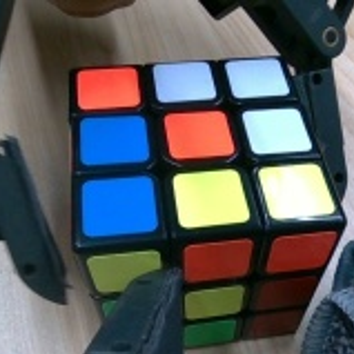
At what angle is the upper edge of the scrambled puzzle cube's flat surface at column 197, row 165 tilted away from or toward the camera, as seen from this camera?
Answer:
away from the camera by 42°
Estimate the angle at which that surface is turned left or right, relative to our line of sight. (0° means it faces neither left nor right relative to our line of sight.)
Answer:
0°
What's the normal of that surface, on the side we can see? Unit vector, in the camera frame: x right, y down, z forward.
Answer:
(-0.04, -0.65, -0.76)
